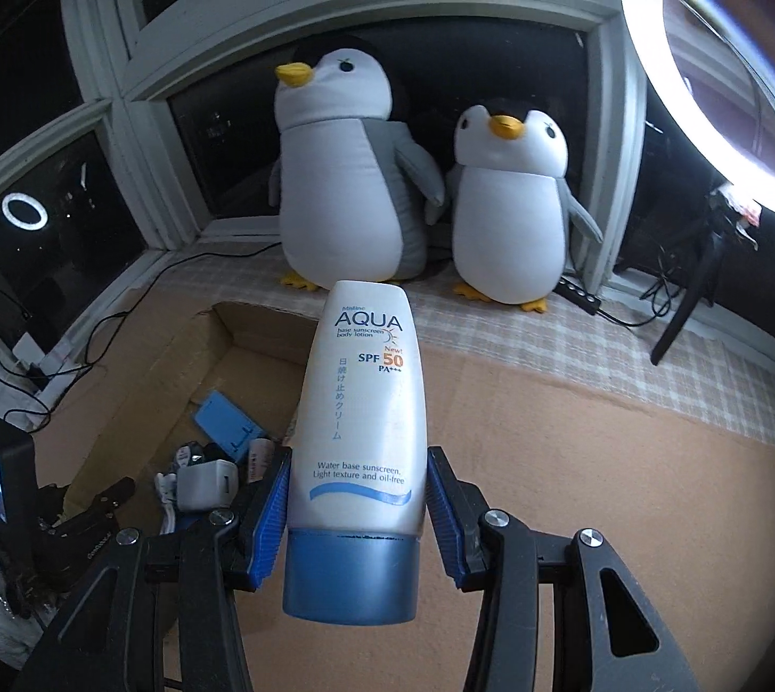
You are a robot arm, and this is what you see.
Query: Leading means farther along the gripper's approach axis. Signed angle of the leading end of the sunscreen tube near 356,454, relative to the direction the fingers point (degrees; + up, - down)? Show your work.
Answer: Ends: upper 364,281; lower 348,624
Axis, lower to upper (right, down, forward): x=-0.01, y=-0.80, z=0.60
Fingers: x=-0.09, y=-0.19, z=0.98
Result: 42
